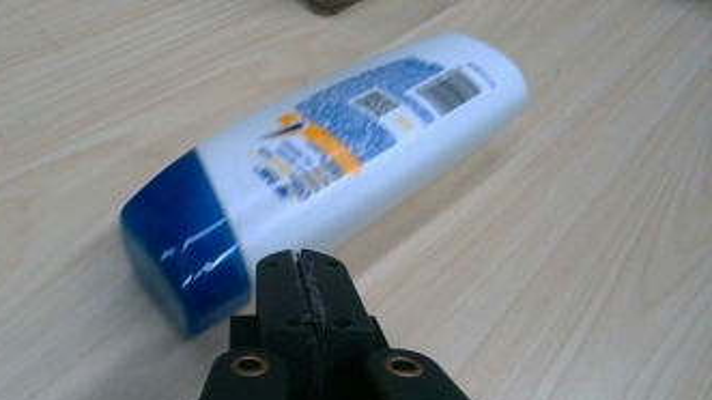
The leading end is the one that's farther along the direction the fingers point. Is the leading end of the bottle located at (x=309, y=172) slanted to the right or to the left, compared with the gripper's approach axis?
To the right

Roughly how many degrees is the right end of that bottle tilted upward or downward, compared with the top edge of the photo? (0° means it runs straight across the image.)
Upward by 31 deg

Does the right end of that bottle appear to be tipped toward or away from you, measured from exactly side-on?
Away from me

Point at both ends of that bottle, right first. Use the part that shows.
(x=510, y=52) and (x=138, y=275)

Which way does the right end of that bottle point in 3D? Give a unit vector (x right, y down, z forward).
(0.69, -0.46, 0.56)

